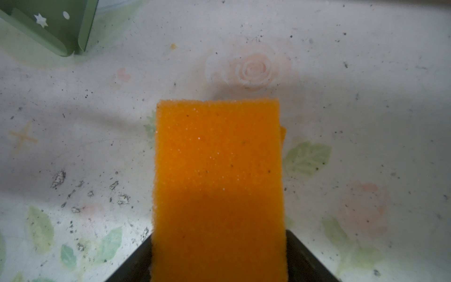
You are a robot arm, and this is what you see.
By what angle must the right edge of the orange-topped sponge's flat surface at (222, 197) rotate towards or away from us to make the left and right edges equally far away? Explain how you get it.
Normal (right, down, forward): [-0.04, -0.16, -0.99]
Result: Turn it away from us by 3°
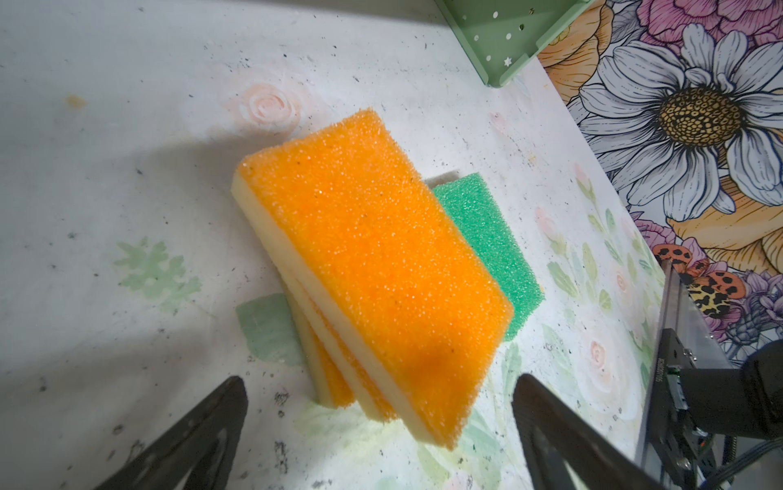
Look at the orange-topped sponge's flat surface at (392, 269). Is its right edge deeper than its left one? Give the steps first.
Normal (right, down, forward): [0.53, -0.32, -0.78]
Result: Yes
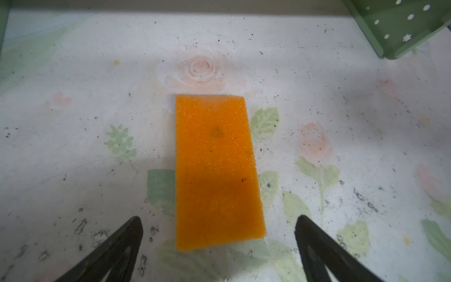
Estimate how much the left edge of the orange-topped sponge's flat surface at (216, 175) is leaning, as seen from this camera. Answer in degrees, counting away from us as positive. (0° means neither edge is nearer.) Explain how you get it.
Normal (right, down, forward): [0.23, -0.30, -0.93]
Result: -10
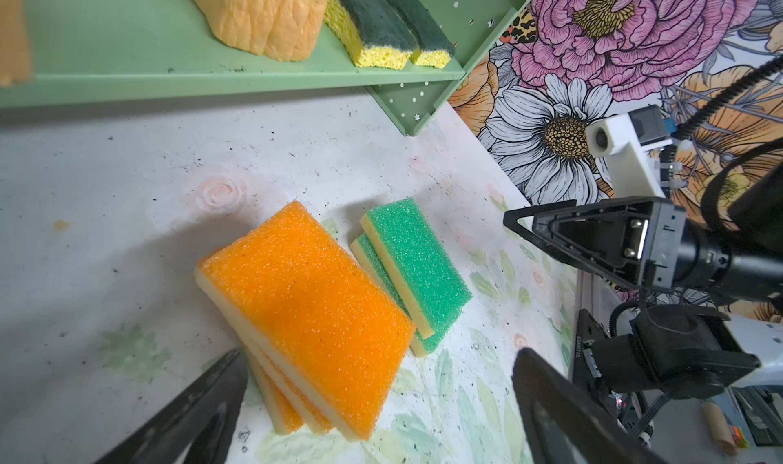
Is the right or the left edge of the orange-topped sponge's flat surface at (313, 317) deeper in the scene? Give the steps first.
Normal (right, down, forward): [0.57, -0.47, -0.67]
Result: The right edge
